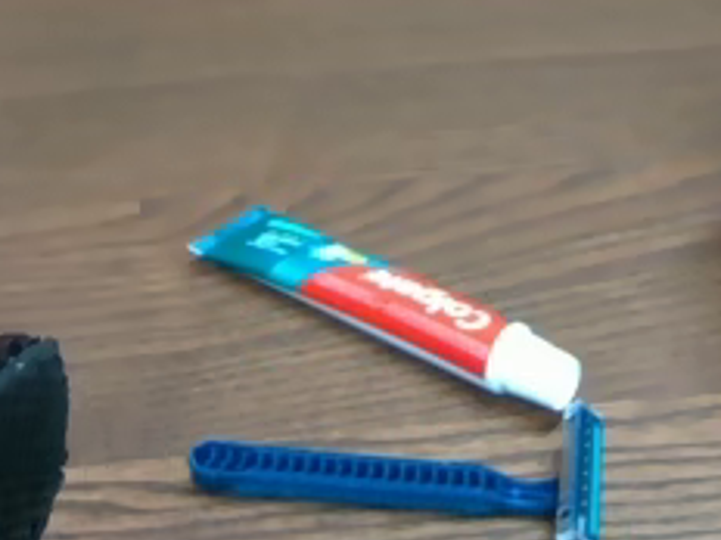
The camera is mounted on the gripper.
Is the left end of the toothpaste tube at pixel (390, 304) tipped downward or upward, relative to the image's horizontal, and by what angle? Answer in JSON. {"direction": "up", "degrees": 25}
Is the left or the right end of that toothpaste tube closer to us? The right end.
